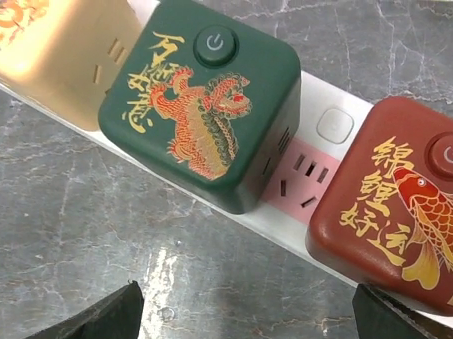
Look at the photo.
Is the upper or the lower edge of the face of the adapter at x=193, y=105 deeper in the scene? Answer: Upper.
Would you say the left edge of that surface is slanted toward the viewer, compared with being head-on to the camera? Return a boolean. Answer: False
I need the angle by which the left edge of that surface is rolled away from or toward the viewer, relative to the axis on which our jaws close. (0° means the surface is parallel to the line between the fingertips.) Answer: Away by 7°.
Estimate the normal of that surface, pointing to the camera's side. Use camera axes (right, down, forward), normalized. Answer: (-0.18, -0.26, -0.95)
